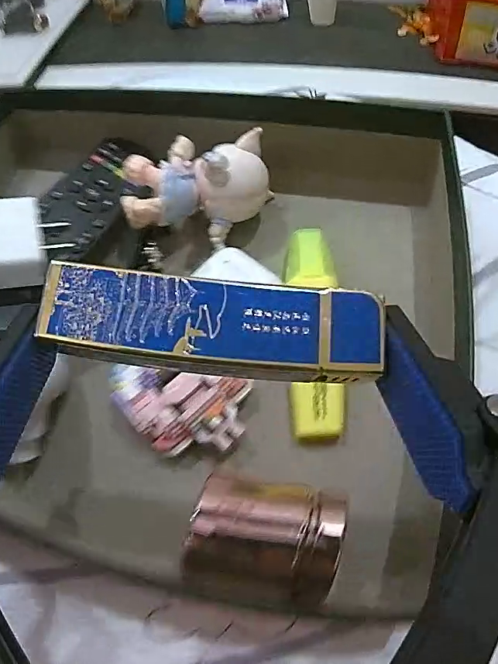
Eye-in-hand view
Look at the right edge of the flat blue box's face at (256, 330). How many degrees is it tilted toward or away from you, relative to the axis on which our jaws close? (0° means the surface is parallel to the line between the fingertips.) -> Toward me by 1 degree
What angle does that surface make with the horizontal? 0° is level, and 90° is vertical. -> 10 degrees
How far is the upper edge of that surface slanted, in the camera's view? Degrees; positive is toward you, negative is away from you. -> -16
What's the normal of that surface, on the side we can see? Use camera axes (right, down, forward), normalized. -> [0.06, -0.28, -0.96]
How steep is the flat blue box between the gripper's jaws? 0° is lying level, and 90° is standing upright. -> 8 degrees
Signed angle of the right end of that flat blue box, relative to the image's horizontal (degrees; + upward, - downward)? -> -6
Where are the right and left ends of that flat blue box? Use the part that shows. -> (389, 339) and (37, 302)
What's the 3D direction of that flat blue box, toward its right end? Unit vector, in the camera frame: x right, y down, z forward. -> [0.99, 0.10, 0.04]
